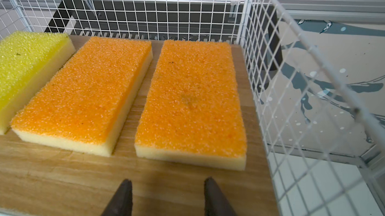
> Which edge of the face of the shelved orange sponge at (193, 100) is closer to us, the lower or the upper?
the lower edge
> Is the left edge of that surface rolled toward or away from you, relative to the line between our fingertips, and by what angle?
away from me by 2°
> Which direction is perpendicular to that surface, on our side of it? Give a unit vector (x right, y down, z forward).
[0.07, -0.64, -0.76]
